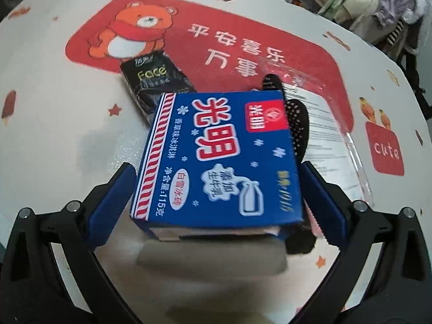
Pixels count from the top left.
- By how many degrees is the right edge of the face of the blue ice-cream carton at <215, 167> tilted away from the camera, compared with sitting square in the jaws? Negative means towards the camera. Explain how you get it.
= Normal (right, down, forward): x=-0.12, y=-0.44, z=-0.89
Line between the fingertips: x=1.00, y=0.00, z=0.00
Result: -7
